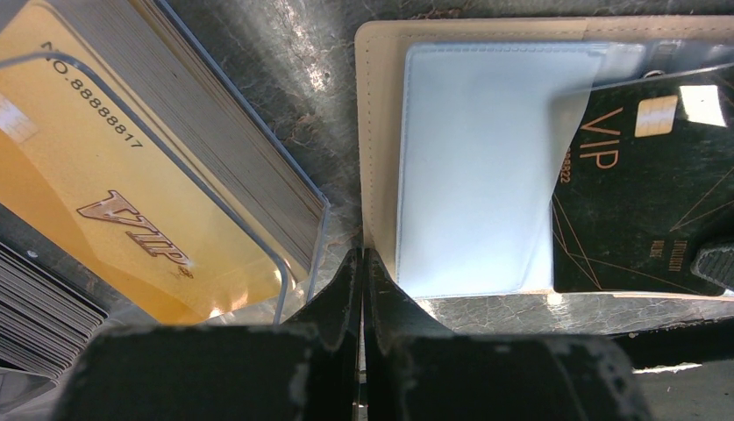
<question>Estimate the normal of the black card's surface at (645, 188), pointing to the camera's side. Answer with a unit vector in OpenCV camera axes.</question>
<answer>x=-0.18, y=0.57, z=-0.80</answer>
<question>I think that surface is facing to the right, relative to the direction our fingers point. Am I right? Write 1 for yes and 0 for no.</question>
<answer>0</answer>
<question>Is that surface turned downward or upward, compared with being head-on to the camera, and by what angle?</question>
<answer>Down by 34 degrees.</answer>
